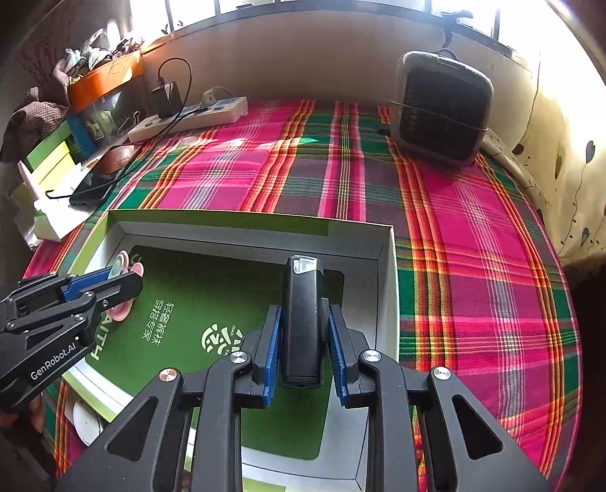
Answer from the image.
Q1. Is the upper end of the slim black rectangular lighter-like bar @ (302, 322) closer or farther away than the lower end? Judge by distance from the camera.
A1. farther away

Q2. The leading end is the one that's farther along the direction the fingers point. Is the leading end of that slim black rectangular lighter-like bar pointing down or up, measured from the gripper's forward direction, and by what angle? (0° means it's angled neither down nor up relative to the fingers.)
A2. 42° up

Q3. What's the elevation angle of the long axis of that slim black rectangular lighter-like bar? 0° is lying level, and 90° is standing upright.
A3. 2°

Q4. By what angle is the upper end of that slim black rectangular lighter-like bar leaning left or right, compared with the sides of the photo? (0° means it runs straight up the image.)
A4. 1° right

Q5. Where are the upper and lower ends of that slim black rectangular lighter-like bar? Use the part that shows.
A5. (304, 255) and (301, 388)

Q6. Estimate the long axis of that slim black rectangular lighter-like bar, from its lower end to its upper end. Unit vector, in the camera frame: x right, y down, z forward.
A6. [0.01, -0.82, 0.58]

